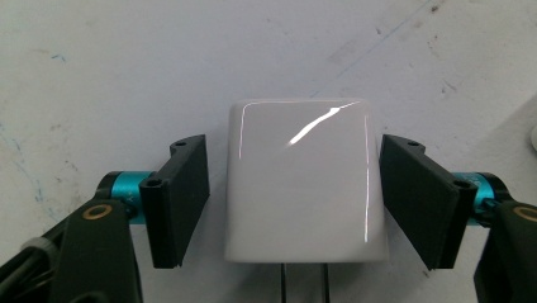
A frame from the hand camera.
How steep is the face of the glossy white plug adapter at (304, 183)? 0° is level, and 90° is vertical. 1°
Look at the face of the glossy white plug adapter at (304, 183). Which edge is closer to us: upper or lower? Lower
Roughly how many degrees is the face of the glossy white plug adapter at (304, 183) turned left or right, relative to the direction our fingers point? 3° left
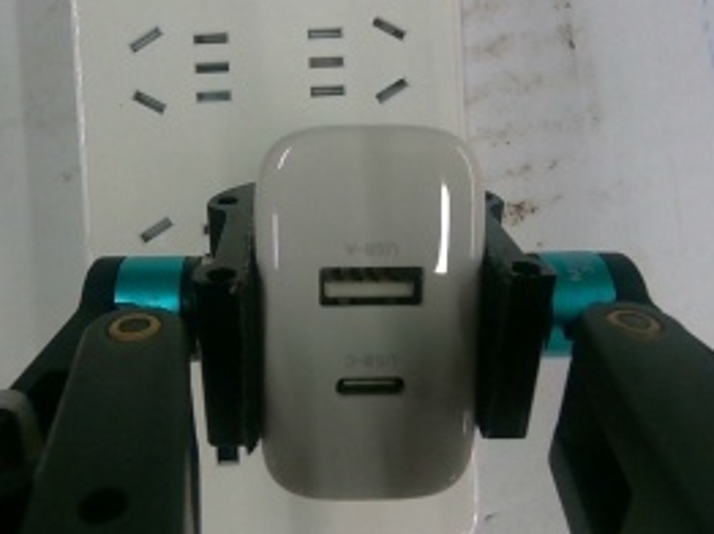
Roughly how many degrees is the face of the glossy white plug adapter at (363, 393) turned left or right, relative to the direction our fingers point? 2° left
